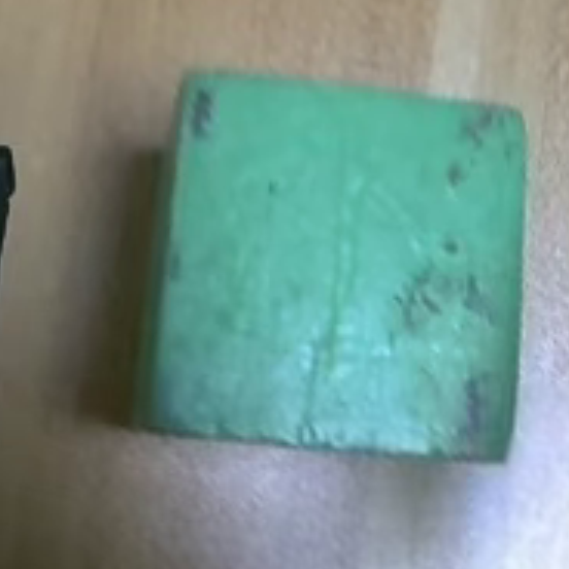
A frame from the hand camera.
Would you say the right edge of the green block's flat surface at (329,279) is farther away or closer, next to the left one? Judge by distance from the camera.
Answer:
Farther away.
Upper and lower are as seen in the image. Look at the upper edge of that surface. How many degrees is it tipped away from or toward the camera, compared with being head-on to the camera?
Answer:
Away by 8 degrees.
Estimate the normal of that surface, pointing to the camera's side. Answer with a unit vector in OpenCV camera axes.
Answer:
[0.17, -0.13, -0.98]
